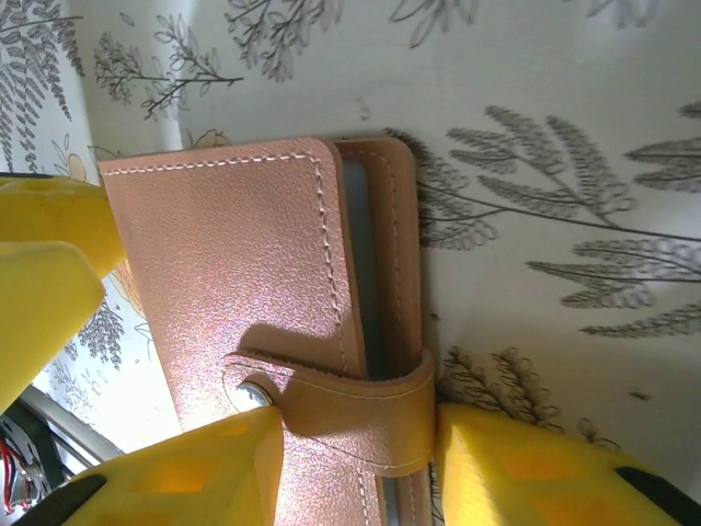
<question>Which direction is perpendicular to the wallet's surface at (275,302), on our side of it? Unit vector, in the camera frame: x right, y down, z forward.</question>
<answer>x=-0.54, y=0.31, z=-0.78</answer>
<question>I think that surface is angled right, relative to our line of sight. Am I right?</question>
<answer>no</answer>
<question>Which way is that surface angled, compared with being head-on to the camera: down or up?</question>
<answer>down</answer>
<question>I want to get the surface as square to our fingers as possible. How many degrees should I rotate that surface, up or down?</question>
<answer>turn it 4 deg down</answer>
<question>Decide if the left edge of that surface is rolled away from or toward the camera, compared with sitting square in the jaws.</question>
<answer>away</answer>
